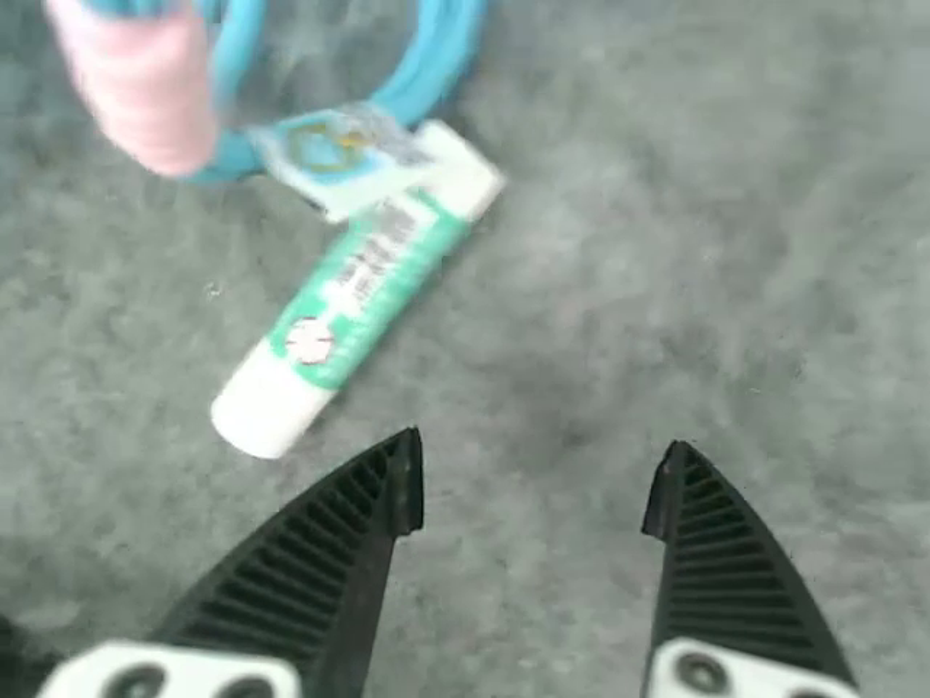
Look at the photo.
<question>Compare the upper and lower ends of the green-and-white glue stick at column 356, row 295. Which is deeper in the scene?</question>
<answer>the lower end</answer>
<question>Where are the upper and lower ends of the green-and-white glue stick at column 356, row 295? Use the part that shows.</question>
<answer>column 479, row 152 and column 229, row 442</answer>
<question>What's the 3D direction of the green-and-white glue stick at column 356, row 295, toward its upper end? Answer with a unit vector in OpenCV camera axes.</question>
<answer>x=0.66, y=-0.73, z=-0.16</answer>
